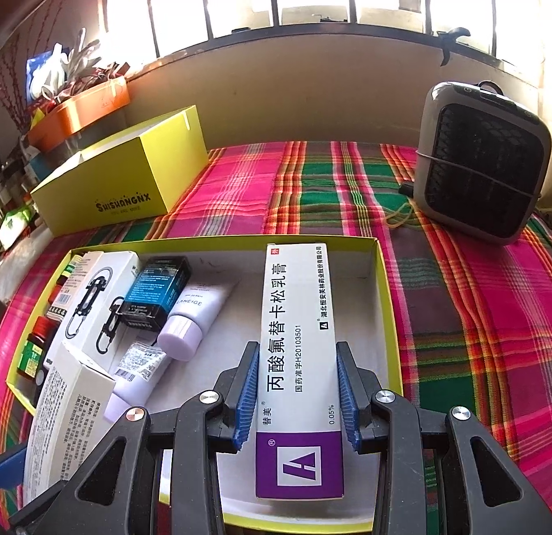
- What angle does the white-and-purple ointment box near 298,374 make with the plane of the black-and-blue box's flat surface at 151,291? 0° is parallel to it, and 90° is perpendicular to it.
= 3 deg.
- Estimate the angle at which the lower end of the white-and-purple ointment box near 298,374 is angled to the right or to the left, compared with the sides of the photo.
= To the right by 3 deg.
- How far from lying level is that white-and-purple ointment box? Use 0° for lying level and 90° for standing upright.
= 2 deg.
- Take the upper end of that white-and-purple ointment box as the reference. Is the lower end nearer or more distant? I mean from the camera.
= Nearer.
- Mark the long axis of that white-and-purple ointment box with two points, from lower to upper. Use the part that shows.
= 306,502 and 291,243
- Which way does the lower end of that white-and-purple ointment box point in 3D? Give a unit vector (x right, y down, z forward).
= x=-0.01, y=0.75, z=-0.66
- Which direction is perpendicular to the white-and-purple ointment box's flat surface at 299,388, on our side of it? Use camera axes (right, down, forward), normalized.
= x=-0.13, y=-0.66, z=-0.74
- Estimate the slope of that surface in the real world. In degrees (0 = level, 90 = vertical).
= 2 deg.
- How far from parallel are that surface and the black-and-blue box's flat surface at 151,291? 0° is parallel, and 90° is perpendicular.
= 3 deg.
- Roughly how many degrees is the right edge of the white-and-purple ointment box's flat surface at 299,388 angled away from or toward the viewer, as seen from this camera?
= Toward the viewer by 3 deg.
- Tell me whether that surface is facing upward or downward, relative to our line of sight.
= Upward.
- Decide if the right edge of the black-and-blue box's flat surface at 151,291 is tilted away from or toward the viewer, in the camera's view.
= Toward the viewer.
